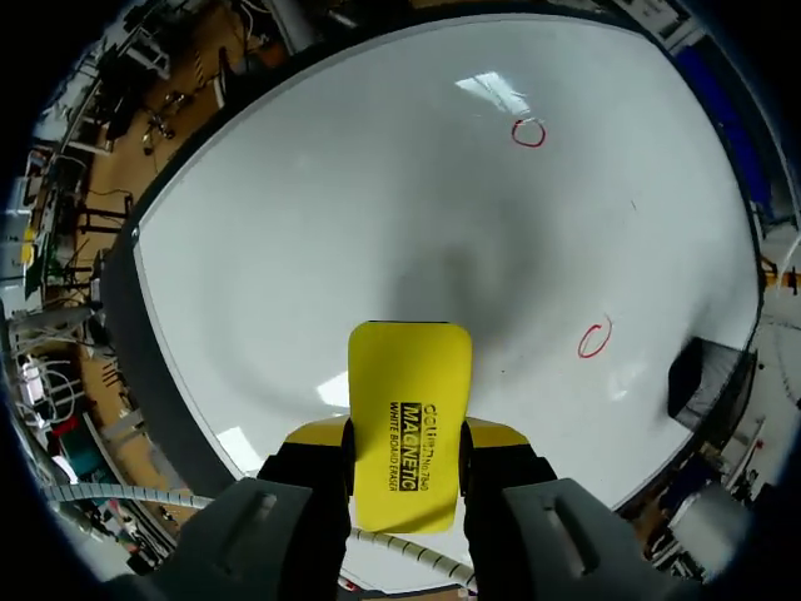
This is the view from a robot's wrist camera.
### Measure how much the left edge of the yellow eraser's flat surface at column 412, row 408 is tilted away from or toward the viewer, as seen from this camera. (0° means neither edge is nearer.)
toward the viewer by 2 deg

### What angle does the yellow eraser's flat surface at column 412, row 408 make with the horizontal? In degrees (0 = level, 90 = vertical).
13 deg

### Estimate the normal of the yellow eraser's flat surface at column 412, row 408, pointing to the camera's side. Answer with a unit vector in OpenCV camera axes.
x=-0.01, y=-0.14, z=-0.99

